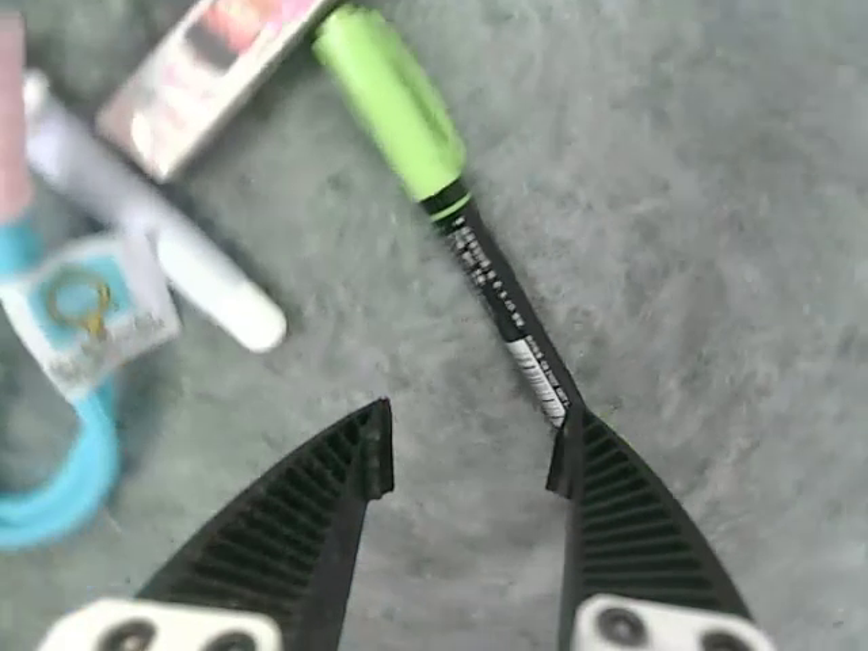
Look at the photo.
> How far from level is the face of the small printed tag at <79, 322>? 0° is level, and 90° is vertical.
41°.
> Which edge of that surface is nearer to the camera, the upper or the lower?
Upper.
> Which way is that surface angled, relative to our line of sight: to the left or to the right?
Right.
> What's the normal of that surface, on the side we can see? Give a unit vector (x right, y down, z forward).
(0.78, 0.17, -0.60)
